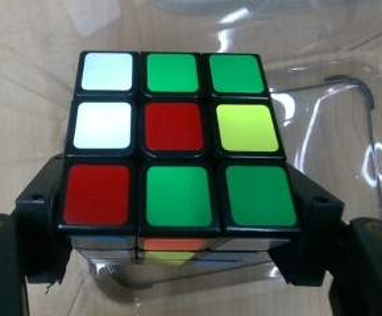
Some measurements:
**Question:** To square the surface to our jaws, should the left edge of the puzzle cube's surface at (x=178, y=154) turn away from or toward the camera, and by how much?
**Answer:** Turn it 1° toward the camera.

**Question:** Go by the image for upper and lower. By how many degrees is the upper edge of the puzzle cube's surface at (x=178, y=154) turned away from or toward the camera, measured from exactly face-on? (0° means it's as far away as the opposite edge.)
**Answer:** 28° away.

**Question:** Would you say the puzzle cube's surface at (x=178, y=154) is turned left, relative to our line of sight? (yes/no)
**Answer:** No.

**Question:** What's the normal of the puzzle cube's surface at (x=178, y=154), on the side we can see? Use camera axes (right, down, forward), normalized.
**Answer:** x=0.16, y=-0.46, z=-0.87

